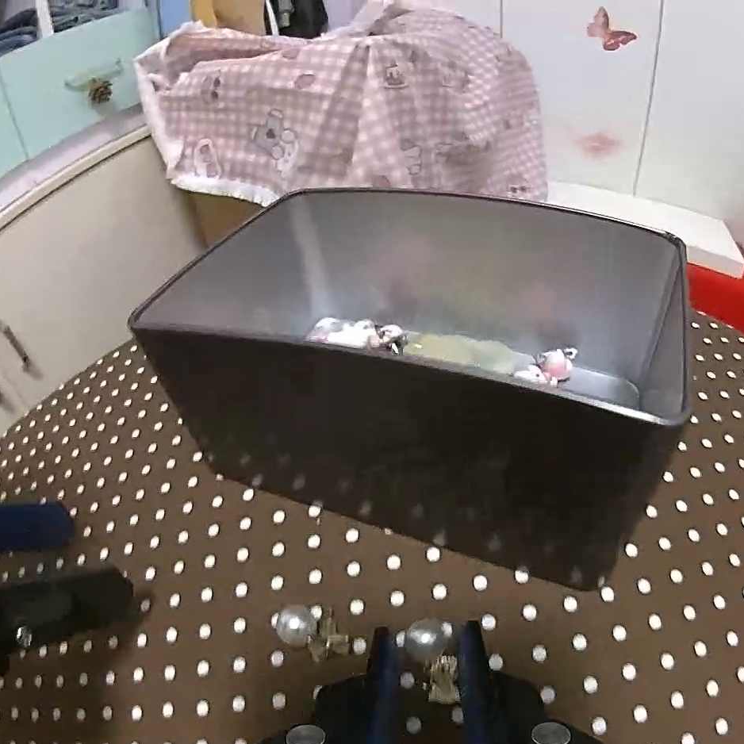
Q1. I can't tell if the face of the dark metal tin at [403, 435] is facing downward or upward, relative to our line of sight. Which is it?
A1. down

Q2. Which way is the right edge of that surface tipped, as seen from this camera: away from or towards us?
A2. towards

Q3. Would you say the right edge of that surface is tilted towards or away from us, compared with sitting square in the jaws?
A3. towards

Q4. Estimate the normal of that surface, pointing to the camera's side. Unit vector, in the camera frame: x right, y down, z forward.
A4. (-0.43, 0.61, -0.66)

